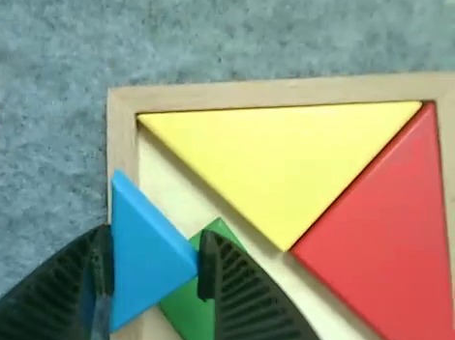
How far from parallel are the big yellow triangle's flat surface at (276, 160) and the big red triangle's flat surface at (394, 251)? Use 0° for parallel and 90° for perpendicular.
2°
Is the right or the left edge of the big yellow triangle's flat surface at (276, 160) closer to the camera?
Left
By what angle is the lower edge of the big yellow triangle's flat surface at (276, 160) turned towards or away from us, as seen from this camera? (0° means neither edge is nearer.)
7° towards
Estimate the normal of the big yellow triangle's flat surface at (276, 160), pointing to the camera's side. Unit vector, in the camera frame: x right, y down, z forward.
(0.07, -0.10, -0.99)
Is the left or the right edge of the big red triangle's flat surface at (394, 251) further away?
Right
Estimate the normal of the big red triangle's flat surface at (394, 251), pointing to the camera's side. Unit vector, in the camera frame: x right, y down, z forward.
(0.09, -0.07, -0.99)
